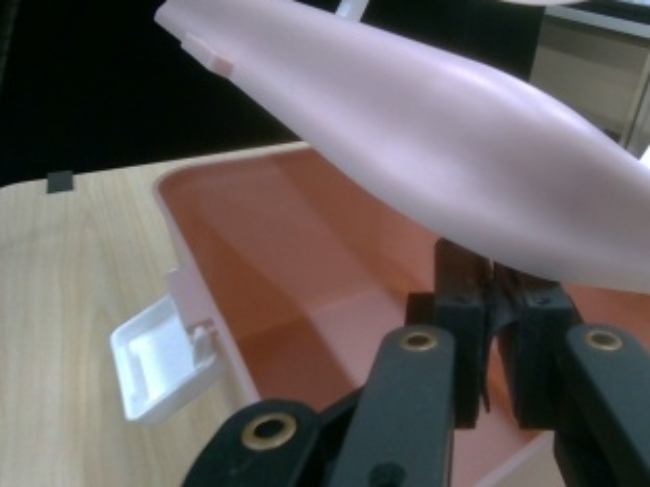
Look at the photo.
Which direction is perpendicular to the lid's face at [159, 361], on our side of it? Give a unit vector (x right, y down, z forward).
x=-0.42, y=-0.64, z=-0.65

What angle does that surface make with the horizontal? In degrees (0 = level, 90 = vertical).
25°.

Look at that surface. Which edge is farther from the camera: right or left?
Left.

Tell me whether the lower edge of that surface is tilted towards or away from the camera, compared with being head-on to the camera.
Towards.

